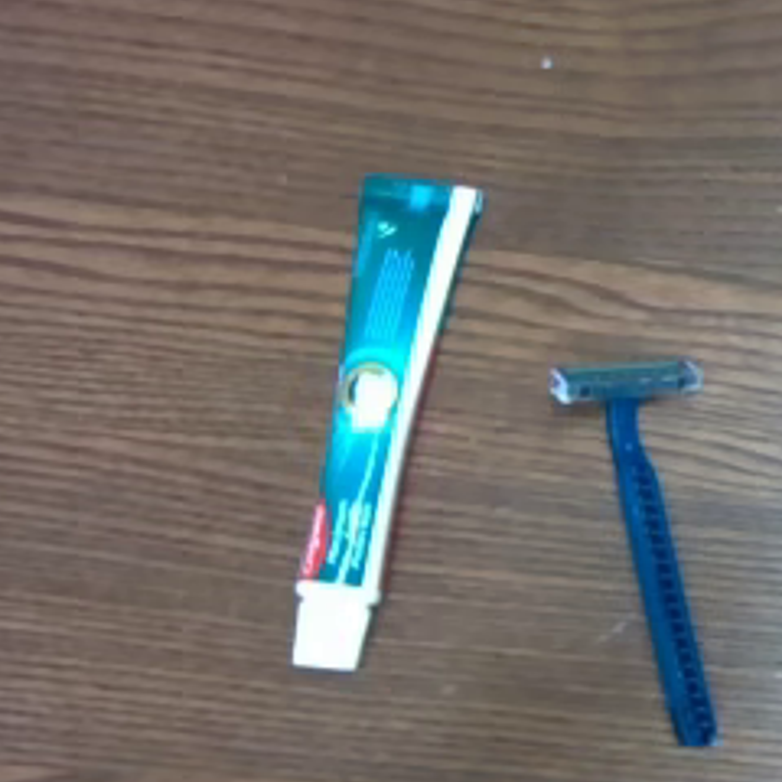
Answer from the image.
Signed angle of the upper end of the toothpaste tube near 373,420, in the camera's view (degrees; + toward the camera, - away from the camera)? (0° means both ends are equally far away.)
-13
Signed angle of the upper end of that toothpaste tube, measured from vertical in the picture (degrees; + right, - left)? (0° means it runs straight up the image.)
12
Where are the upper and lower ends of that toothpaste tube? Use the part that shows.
426,174 and 320,668
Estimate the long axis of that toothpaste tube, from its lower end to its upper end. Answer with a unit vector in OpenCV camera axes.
x=0.20, y=-0.95, z=0.25
